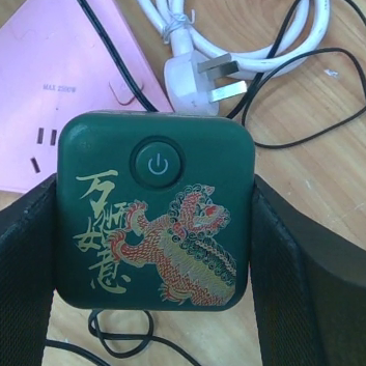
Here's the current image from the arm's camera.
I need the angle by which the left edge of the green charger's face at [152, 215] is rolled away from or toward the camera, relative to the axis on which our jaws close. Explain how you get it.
Normal (right, down, forward): (0.09, 0.18, -0.98)
Line between the fingertips: (1.00, 0.00, 0.02)
Result: 4° toward the camera.
